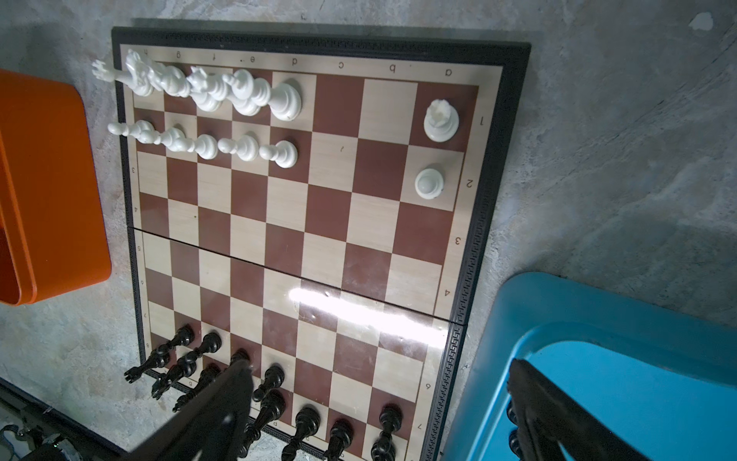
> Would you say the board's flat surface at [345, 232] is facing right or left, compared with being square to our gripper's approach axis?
Left.
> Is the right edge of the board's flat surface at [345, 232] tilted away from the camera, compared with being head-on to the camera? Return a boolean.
False
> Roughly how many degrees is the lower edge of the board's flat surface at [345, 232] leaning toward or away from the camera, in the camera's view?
12° away.
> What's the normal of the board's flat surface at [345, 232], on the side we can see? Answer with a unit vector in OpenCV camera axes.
x=-0.31, y=0.19, z=-0.93
